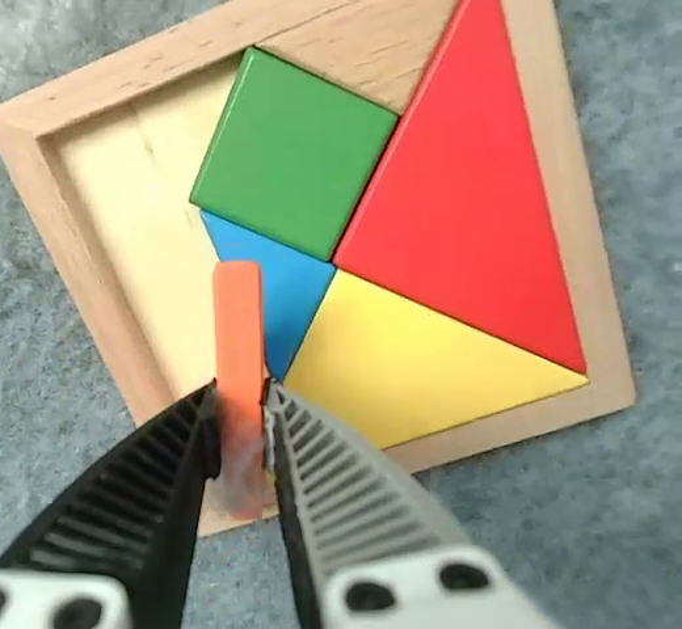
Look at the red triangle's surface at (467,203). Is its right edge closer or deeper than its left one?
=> deeper
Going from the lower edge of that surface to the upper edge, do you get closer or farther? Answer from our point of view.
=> closer
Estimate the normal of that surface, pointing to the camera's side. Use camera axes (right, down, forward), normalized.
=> [0.10, 0.32, -0.94]
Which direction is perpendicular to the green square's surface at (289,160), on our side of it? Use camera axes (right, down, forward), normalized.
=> [0.07, 0.32, -0.94]
